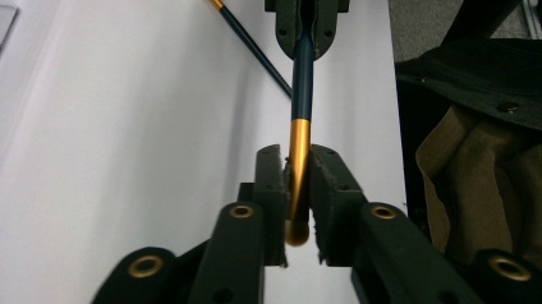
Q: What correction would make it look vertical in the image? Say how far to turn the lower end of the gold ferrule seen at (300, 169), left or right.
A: turn it 2 degrees right
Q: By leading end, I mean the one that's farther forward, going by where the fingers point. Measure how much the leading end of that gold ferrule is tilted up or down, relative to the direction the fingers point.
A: 70 degrees up
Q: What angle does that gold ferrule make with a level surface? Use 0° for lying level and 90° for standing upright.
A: 13 degrees
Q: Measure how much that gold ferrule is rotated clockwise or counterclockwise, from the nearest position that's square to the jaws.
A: 3 degrees clockwise
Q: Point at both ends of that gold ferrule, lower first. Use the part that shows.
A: (297, 221) and (302, 119)
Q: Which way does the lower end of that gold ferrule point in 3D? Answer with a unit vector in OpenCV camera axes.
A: (-0.05, 1.00, -0.05)
